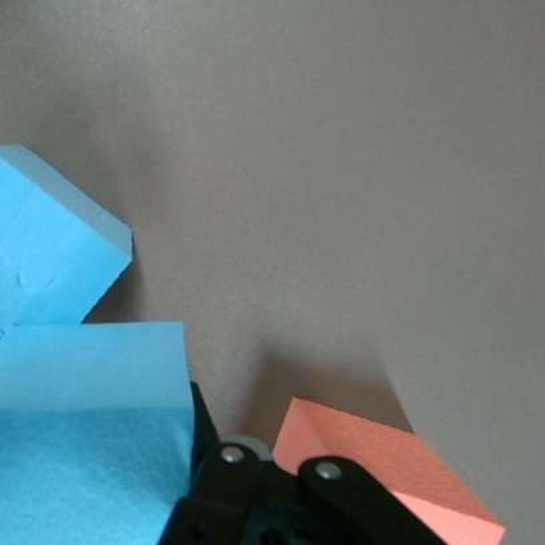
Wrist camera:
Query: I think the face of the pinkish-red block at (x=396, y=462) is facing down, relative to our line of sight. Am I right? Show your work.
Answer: Normal (right, down, forward): (0.34, -0.93, -0.14)
Result: no
